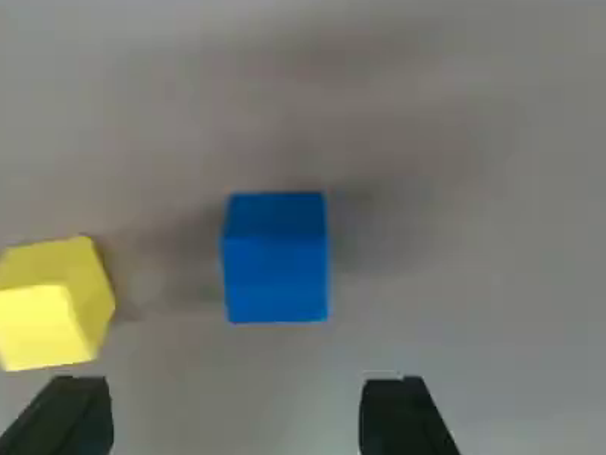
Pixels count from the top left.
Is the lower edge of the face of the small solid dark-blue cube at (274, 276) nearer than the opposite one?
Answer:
No
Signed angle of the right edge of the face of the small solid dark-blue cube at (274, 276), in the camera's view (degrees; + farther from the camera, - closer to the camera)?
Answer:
-3
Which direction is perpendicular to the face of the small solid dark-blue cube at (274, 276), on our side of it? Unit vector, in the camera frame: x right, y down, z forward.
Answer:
x=0.00, y=0.45, z=-0.89
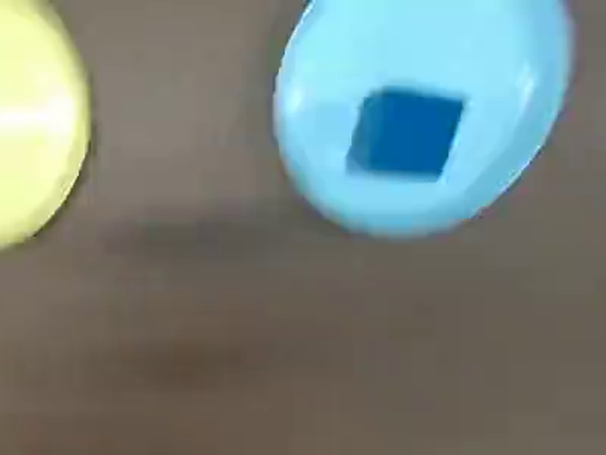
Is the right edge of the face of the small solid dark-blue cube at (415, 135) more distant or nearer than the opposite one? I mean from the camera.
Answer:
More distant
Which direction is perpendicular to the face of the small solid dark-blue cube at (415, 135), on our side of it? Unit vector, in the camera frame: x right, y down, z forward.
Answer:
x=0.24, y=0.08, z=-0.97
